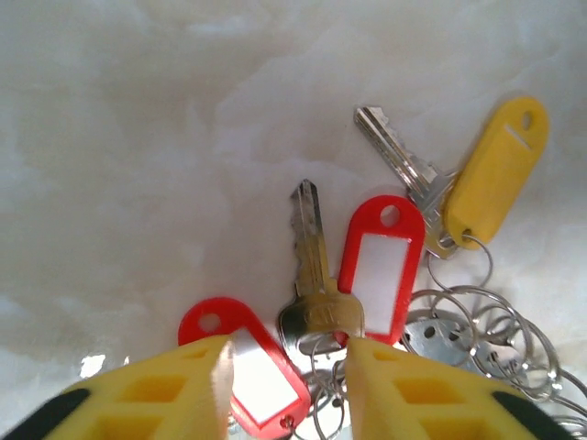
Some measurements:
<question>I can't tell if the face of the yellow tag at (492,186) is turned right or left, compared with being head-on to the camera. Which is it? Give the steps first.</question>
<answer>Normal (right, down, forward): (0.33, 0.20, -0.92)
Result: Right.</answer>
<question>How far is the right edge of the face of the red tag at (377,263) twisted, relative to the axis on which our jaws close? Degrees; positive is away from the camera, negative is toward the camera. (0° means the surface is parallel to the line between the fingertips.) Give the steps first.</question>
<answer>Normal (right, down, forward): (0.24, 0.21, -0.95)
Line between the fingertips: (1.00, 0.01, 0.01)
Result: 13</answer>
